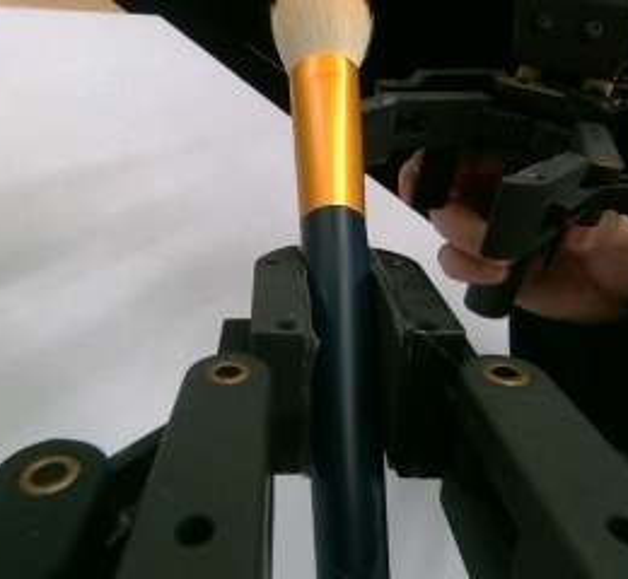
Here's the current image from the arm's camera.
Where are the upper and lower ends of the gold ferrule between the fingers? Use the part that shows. (324, 53) and (335, 215)
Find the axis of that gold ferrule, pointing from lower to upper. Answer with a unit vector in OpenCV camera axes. x=-0.05, y=-0.98, z=0.19
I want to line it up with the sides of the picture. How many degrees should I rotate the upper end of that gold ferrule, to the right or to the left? Turn it 4° to the right
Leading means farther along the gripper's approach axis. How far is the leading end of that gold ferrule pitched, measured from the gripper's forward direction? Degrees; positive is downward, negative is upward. -61
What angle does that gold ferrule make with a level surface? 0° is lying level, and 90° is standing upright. 31°
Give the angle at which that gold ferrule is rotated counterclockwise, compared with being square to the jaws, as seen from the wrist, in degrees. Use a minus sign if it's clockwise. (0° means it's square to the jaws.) 3
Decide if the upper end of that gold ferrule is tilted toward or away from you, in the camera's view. Away from me
